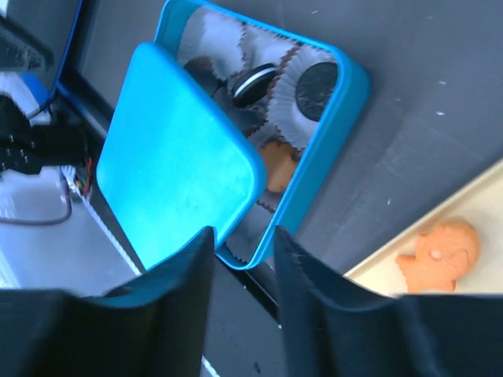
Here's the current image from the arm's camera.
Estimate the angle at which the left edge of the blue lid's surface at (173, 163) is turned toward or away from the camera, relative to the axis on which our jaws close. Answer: Away by 39°
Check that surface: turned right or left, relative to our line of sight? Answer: Left
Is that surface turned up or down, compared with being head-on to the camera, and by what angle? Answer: Down by 8°
